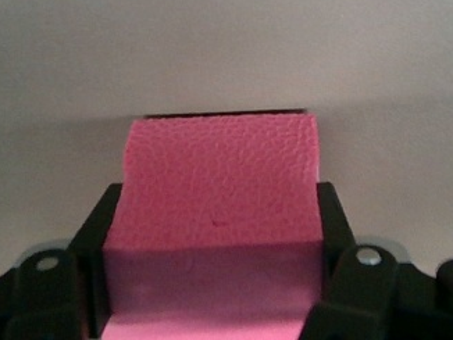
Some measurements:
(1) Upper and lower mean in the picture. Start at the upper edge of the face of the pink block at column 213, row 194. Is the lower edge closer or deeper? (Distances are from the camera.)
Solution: Closer
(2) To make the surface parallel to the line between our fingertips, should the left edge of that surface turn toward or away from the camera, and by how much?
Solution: Turn it away from the camera by 1 degree
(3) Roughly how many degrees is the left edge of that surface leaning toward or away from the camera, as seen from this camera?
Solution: Away from the camera by 4 degrees
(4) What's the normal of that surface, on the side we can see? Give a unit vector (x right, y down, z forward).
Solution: x=-0.03, y=-0.81, z=-0.58
